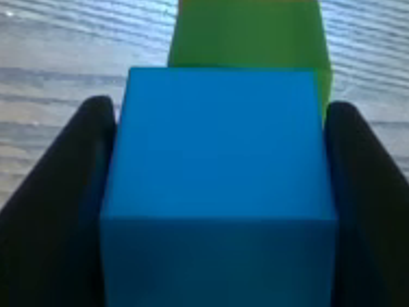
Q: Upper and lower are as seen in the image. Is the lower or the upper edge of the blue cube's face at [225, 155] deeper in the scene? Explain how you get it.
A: Normal (right, down, forward): (0.02, -0.67, -0.74)
Result: Upper.
